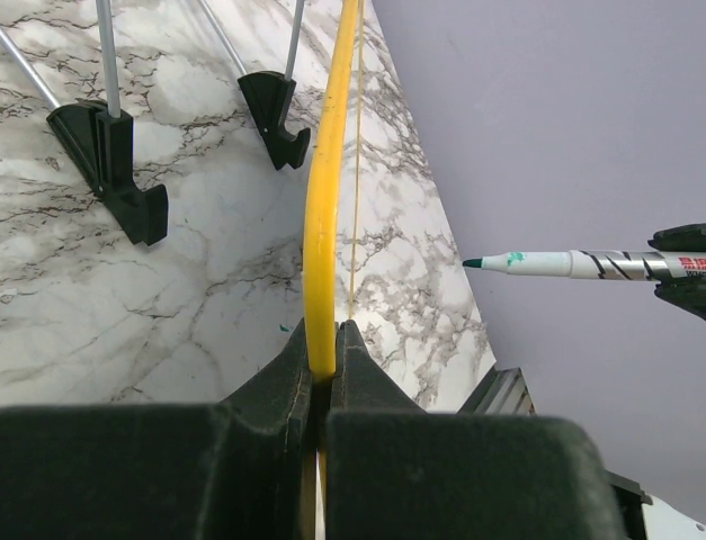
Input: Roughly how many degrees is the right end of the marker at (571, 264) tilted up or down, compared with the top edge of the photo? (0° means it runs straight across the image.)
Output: 1 degree down.
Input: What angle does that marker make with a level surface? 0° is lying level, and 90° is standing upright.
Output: 65 degrees.
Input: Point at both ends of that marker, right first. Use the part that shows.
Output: (705, 267) and (463, 263)
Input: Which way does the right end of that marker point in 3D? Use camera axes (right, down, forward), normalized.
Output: (0.96, 0.02, -0.29)
